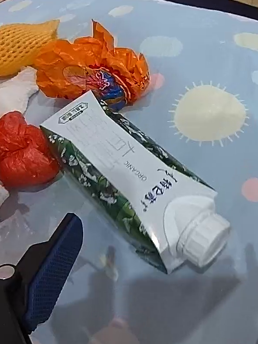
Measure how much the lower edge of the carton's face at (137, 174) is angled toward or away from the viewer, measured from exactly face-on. 30° toward
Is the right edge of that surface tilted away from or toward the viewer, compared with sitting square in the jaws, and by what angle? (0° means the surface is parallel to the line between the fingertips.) 0°
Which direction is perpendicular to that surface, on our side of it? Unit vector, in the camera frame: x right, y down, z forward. [-0.13, -0.50, -0.86]
